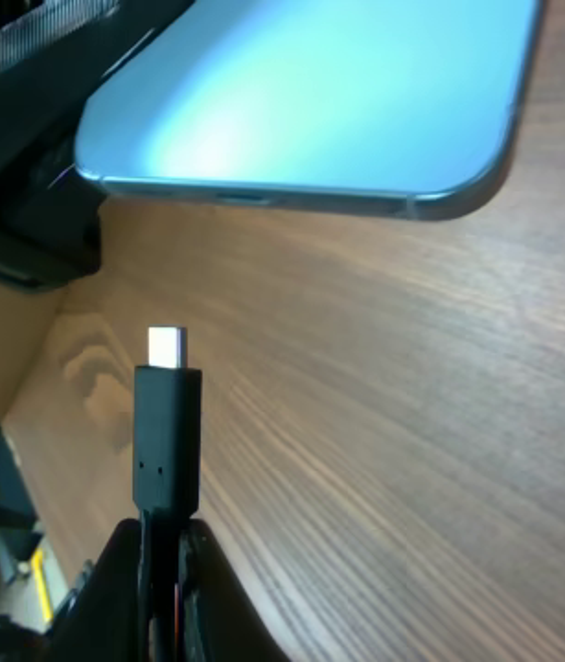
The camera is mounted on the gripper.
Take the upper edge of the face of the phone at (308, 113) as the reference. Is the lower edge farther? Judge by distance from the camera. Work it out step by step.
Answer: Normal (right, down, forward): x=-0.31, y=-0.20, z=-0.93
Result: no
